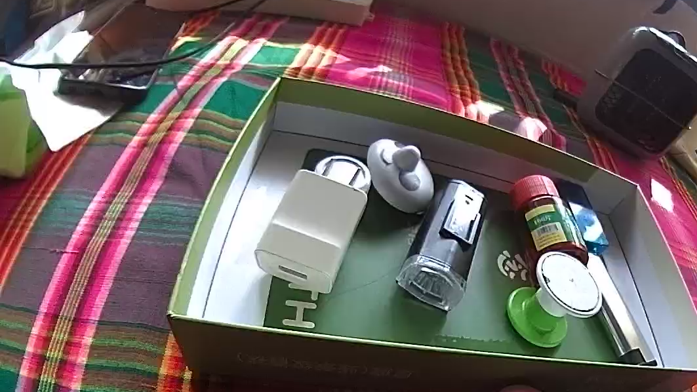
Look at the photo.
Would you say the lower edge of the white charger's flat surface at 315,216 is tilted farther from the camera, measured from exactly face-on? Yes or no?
no
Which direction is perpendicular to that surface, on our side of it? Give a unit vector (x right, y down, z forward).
x=0.15, y=-0.56, z=-0.81
